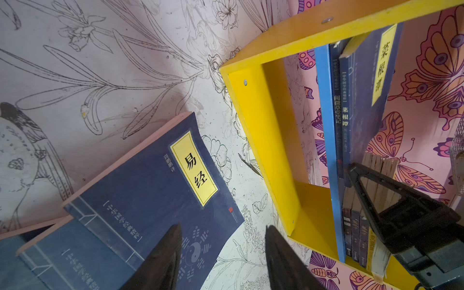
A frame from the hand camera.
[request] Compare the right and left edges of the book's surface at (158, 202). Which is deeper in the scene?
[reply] Right
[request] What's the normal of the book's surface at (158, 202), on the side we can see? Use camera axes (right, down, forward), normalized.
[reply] (0.81, 0.05, -0.58)
